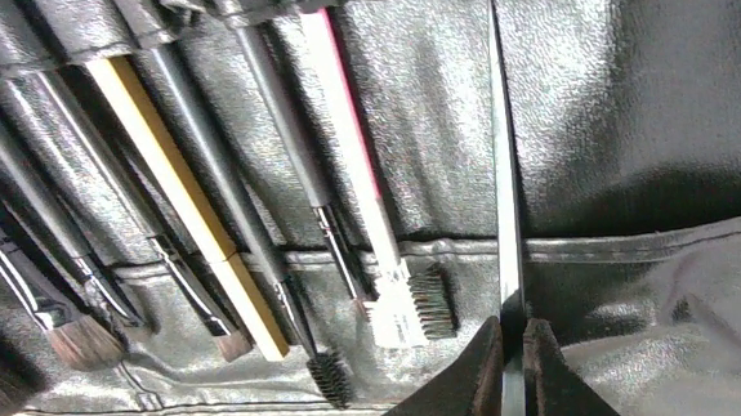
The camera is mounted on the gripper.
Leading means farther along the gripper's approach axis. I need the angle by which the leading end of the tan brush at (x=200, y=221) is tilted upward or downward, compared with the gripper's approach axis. Up by 72 degrees
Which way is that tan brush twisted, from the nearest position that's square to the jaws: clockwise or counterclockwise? CCW
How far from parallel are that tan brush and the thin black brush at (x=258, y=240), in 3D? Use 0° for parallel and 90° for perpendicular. 1 degree
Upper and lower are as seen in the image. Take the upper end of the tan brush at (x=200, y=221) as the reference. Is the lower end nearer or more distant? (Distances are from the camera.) More distant
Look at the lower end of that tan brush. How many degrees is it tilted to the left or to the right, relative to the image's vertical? Right by 30 degrees
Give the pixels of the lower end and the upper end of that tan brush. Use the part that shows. (x=280, y=359) and (x=105, y=58)
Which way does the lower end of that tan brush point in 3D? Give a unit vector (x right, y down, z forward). [0.33, 0.88, 0.36]
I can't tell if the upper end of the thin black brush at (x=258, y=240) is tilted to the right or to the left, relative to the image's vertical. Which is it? Left
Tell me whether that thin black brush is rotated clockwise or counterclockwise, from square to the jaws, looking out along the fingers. CCW
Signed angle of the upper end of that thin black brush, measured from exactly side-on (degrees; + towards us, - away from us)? 22
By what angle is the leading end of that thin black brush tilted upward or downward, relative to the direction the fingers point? Up by 71 degrees
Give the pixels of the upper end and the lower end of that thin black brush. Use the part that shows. (x=159, y=46) and (x=344, y=407)
